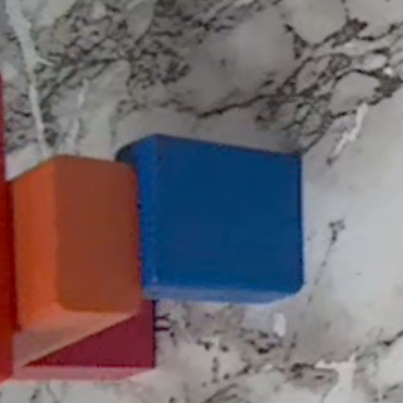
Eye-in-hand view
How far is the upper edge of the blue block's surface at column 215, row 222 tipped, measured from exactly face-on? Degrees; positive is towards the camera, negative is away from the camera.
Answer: -12
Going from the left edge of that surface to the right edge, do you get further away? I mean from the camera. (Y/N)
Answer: Y
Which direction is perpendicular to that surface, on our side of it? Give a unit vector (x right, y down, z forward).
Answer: (0.45, -0.20, -0.87)
